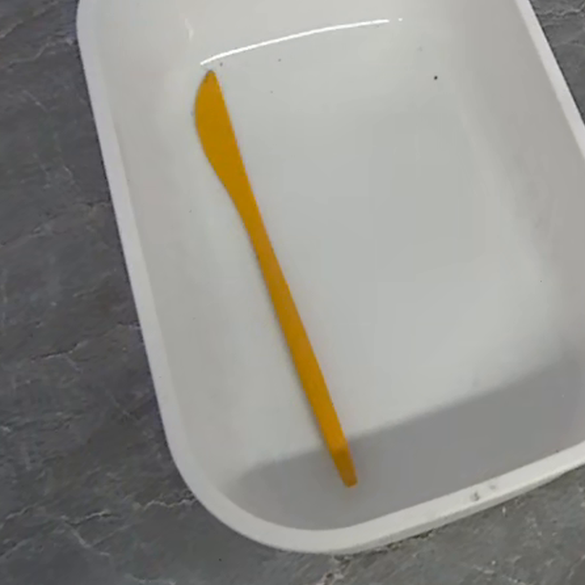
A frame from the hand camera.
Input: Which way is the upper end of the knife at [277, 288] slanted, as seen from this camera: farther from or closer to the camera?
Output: Farther.
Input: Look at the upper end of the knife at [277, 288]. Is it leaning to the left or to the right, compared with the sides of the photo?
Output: Left.
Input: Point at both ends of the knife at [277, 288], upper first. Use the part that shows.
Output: [194, 75] and [354, 485]
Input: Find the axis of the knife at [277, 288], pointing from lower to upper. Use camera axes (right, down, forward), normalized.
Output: [-0.32, -0.81, 0.49]
